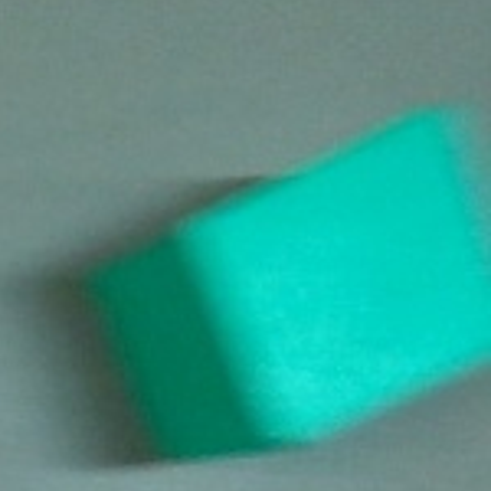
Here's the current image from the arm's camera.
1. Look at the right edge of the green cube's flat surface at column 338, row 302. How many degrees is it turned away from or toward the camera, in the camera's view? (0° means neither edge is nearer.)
Away from the camera by 31°
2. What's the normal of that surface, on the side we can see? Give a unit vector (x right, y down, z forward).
x=0.46, y=-0.16, z=-0.87
